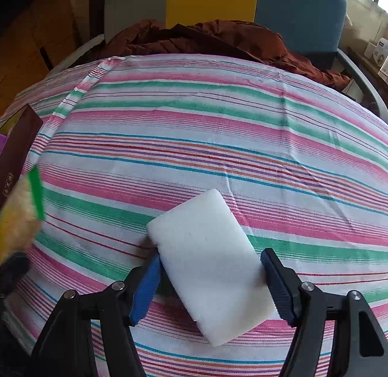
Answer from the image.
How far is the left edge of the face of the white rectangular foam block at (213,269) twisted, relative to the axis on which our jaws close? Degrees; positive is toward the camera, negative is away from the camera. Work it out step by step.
Normal (right, down, forward): (-0.10, -0.38, -0.92)
Line between the fingertips: (1.00, 0.00, -0.10)
Result: 0
